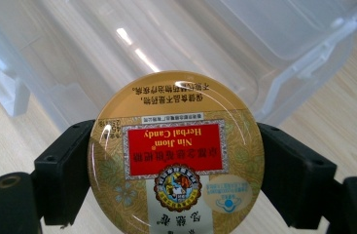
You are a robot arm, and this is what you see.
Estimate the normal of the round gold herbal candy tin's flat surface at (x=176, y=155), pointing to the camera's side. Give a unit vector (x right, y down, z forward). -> x=0.12, y=-0.09, z=-0.99
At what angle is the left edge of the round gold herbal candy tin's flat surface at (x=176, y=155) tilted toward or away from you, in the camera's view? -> 6° toward me
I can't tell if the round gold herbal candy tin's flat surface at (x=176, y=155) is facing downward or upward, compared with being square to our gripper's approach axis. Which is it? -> Upward
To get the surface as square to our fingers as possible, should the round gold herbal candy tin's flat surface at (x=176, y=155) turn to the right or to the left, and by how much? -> Turn it 1° to the right
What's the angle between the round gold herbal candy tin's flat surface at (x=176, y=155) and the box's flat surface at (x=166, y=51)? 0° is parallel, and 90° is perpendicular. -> 7°
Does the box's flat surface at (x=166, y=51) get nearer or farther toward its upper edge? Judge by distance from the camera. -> Farther
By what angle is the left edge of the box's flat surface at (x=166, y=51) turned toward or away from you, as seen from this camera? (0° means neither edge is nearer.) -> 6° toward me
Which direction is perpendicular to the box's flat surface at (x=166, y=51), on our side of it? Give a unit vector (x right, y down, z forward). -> x=0.16, y=-0.20, z=-0.97
